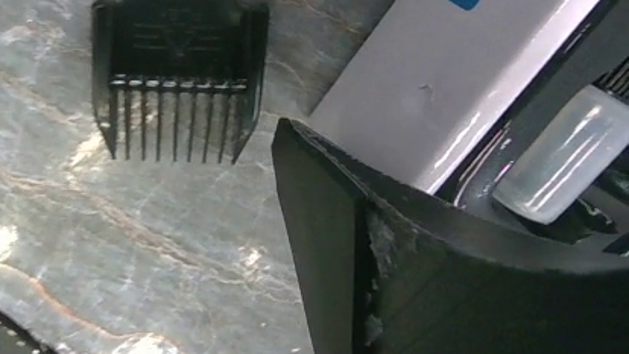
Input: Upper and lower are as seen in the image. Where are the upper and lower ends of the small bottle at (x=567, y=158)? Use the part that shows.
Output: (x=618, y=98) and (x=518, y=215)
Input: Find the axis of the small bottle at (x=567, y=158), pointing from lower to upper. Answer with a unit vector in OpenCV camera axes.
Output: x=0.54, y=-0.77, z=-0.33
